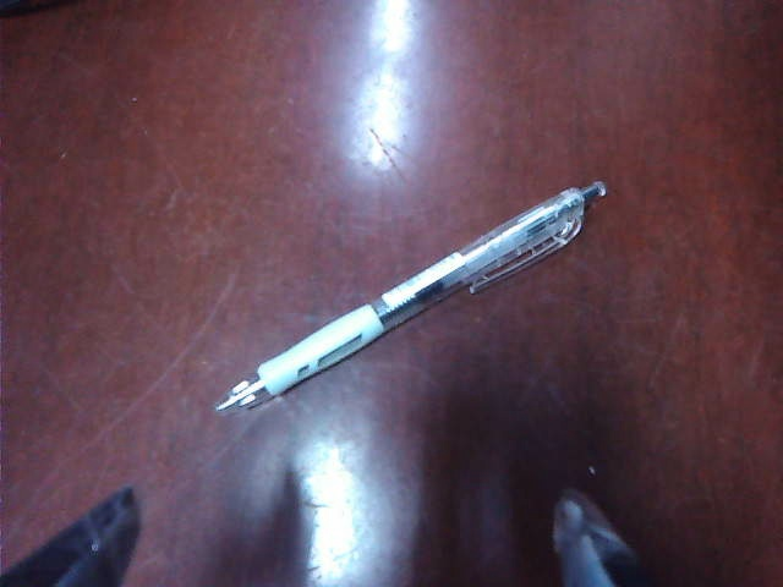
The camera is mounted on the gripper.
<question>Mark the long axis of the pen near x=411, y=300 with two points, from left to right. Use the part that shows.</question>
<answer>x=214, y=406 and x=609, y=193</answer>
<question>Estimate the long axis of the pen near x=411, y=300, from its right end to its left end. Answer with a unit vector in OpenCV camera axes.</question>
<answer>x=-0.87, y=0.47, z=-0.13</answer>
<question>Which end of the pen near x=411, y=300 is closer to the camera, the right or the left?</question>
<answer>the left end</answer>
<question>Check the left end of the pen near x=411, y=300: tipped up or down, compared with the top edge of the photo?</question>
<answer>down</answer>
